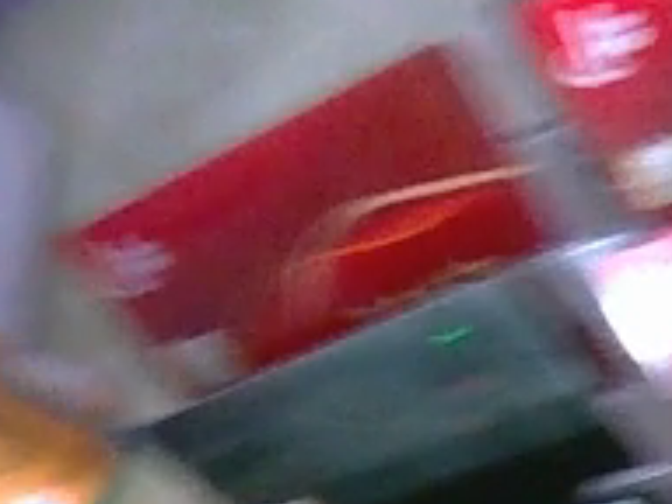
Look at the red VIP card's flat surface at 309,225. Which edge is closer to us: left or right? right
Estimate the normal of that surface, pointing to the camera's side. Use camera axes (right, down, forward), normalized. [-0.53, 0.38, -0.76]
